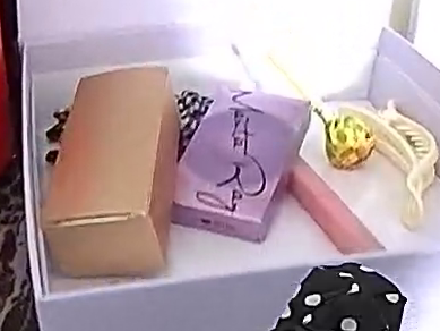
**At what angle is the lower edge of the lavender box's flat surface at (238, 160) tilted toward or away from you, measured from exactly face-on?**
Toward by 45 deg

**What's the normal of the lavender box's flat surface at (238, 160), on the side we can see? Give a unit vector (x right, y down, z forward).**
(-0.04, -0.70, -0.71)

